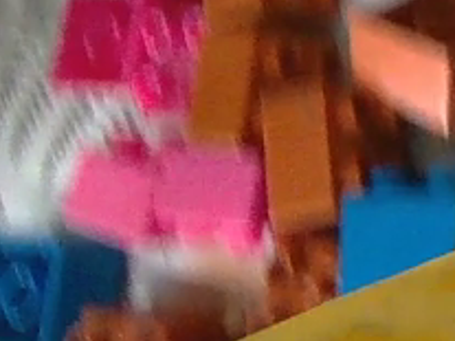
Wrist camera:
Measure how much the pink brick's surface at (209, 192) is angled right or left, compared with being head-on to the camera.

Left by 47°.

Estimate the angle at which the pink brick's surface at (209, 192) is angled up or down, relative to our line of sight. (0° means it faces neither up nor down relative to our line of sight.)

Up by 2°.

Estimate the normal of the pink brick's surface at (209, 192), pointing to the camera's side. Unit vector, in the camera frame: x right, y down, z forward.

(-0.72, -0.04, -0.69)

